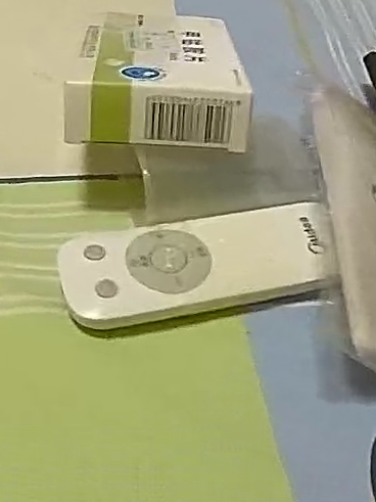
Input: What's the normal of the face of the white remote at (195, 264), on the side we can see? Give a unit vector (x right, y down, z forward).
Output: [0.12, -0.64, -0.76]
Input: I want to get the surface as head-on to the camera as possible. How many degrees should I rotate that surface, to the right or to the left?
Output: turn it 9° to the left
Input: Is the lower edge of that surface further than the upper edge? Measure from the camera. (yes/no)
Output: no
